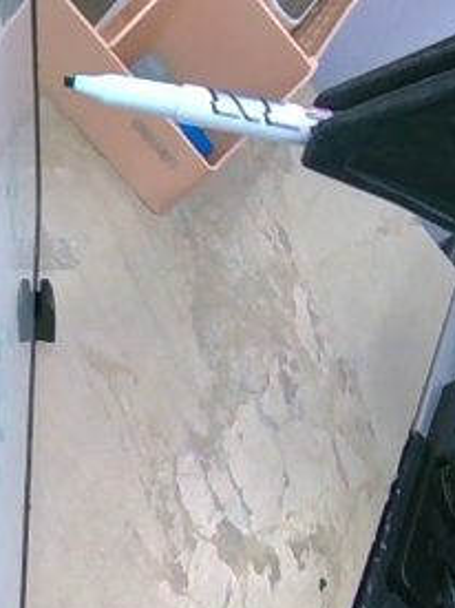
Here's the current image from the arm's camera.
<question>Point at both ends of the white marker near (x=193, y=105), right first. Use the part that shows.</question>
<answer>(x=326, y=130) and (x=64, y=80)</answer>
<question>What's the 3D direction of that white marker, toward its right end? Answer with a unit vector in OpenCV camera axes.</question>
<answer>(0.97, 0.22, 0.12)</answer>
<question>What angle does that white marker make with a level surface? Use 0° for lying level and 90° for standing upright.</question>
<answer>31°</answer>
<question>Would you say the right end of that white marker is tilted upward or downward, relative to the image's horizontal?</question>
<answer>Down</answer>
